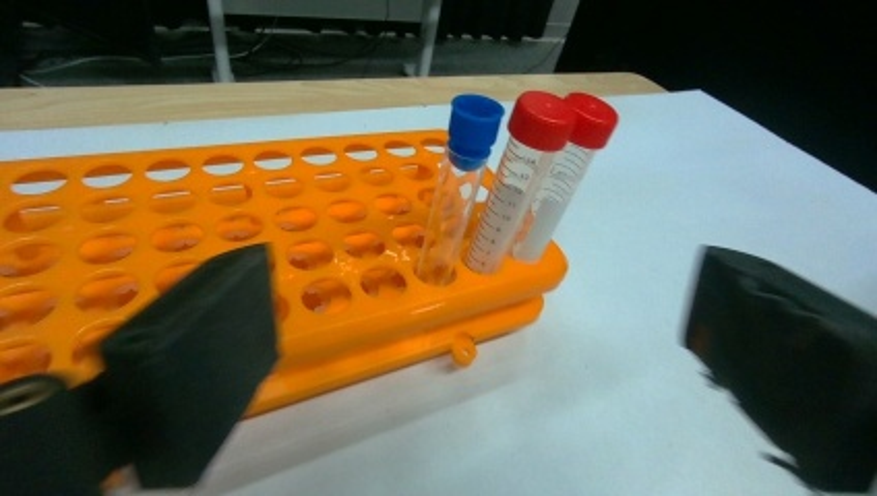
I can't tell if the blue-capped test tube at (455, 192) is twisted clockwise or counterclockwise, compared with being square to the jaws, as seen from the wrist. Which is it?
clockwise
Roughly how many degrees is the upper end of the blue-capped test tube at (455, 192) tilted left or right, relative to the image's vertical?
14 degrees right
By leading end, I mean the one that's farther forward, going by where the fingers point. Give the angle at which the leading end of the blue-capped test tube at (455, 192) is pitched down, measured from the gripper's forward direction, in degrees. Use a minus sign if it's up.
60
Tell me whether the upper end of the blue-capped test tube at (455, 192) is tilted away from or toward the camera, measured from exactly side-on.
toward the camera
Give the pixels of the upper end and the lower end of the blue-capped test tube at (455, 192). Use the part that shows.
(480, 95) and (432, 284)
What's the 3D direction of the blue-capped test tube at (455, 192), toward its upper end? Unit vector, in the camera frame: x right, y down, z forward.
x=0.16, y=-0.66, z=-0.73
